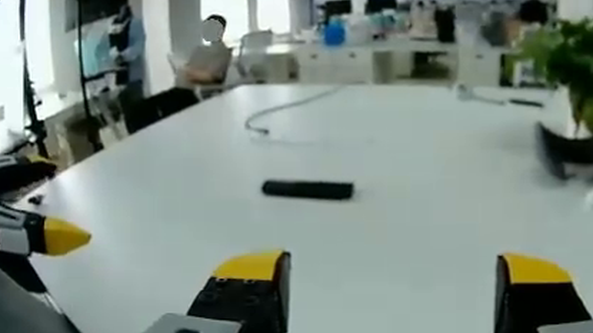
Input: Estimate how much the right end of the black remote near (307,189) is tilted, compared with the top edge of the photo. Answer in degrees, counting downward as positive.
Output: 3
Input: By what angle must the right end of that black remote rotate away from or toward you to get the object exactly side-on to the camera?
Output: Turn it 19 degrees away from me.
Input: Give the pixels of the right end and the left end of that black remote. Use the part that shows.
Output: (353,191) and (262,186)
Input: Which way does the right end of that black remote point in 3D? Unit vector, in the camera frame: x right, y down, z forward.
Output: x=0.93, y=0.03, z=-0.35
